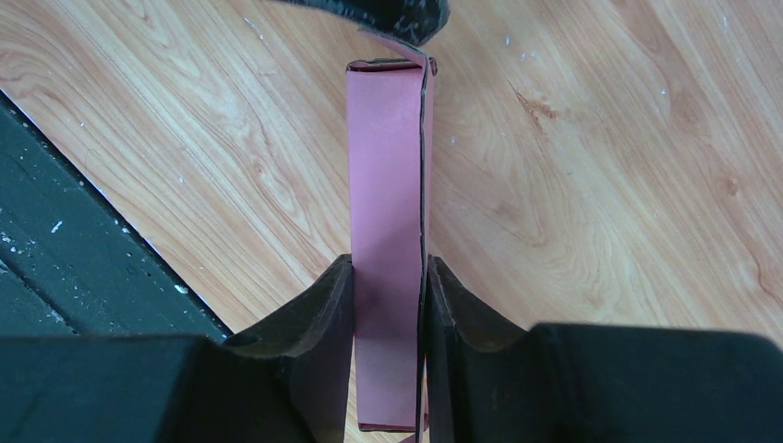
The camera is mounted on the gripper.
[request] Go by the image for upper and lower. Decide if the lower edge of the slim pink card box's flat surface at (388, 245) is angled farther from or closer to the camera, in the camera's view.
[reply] Farther from the camera
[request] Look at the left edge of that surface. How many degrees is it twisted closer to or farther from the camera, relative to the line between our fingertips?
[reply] 6 degrees farther from the camera
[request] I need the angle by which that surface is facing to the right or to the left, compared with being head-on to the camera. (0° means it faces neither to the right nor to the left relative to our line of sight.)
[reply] 7 degrees to the left
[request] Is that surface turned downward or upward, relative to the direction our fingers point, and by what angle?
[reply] 35 degrees upward
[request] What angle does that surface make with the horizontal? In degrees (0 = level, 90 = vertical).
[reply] 7 degrees
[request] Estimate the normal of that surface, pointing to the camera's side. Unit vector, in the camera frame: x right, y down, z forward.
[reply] [-0.10, 0.27, -0.96]
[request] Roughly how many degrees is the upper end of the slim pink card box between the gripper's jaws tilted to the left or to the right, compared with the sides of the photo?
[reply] 0 degrees
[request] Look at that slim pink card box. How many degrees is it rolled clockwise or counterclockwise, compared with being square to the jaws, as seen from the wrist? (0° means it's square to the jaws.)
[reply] 1 degree clockwise
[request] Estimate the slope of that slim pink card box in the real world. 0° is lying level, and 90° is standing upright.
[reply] 3 degrees
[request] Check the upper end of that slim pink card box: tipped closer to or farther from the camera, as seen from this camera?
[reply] Closer to the camera
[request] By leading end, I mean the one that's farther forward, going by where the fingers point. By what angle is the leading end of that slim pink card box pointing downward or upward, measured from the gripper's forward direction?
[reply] 55 degrees upward
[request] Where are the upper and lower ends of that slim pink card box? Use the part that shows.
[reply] (388, 35) and (387, 430)
